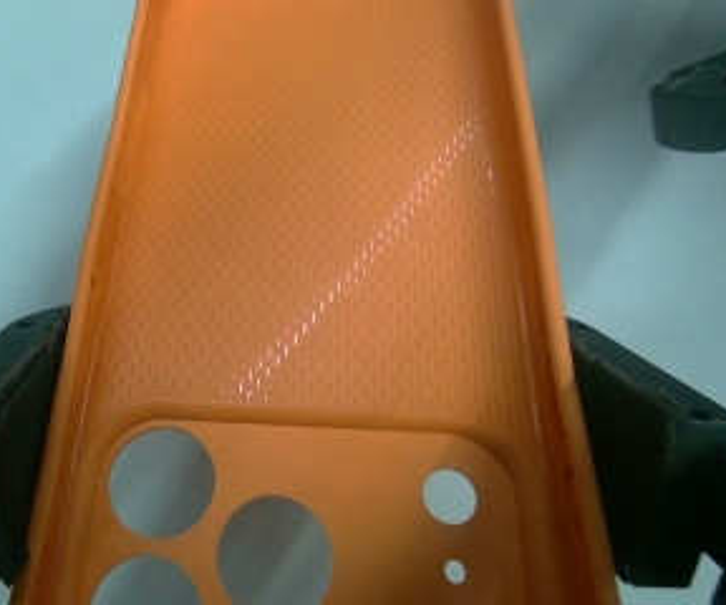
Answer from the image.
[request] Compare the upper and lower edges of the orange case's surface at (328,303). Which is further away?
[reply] upper
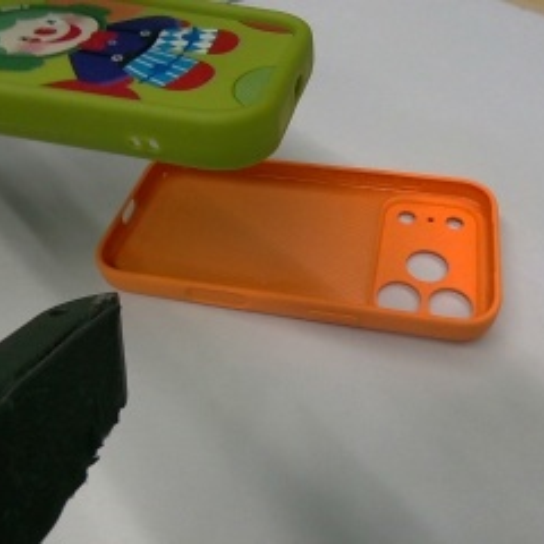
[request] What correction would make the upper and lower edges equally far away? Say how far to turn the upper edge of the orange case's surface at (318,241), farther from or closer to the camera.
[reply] turn it 41 deg closer to the camera
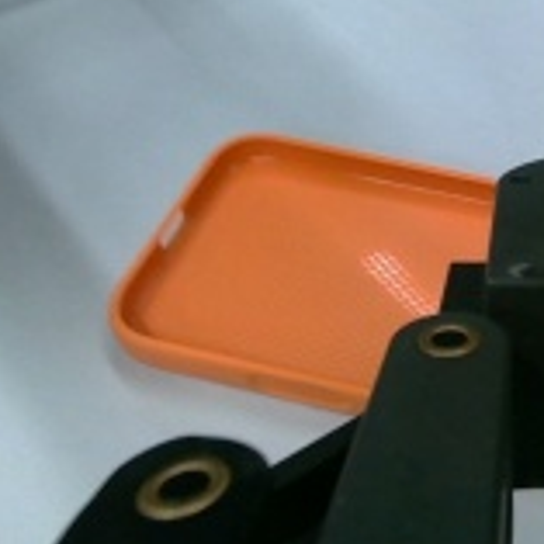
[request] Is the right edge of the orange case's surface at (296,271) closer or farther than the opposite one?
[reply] closer
